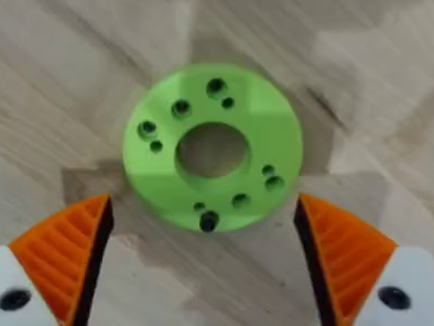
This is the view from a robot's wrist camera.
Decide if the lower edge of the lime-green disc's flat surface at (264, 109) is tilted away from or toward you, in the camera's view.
Away.
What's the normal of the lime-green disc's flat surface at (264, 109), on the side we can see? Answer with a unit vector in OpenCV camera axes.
x=0.04, y=0.38, z=-0.92
